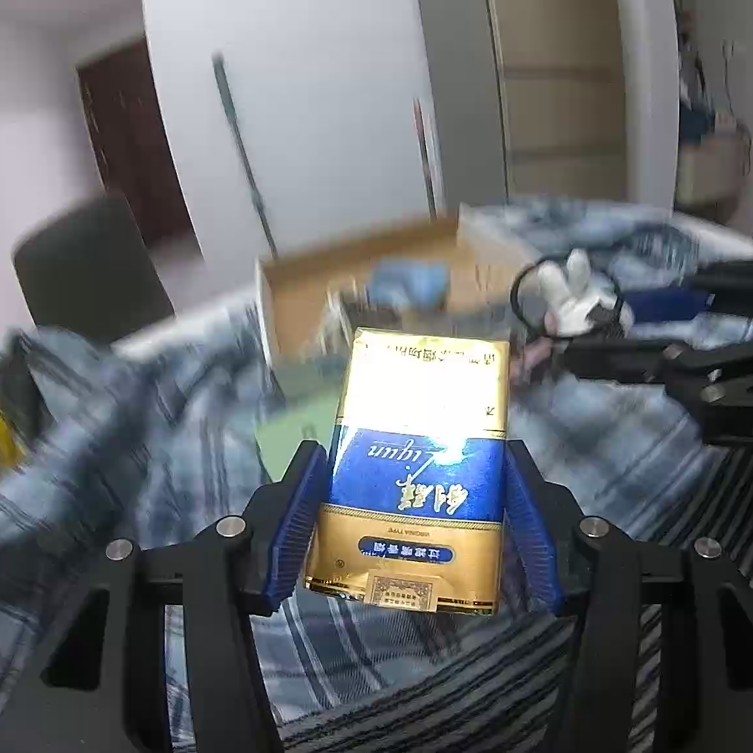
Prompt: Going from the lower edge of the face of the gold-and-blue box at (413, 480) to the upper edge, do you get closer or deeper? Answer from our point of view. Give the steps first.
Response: Normal (right, down, forward): x=-0.15, y=-0.41, z=-0.90
Result: Deeper.

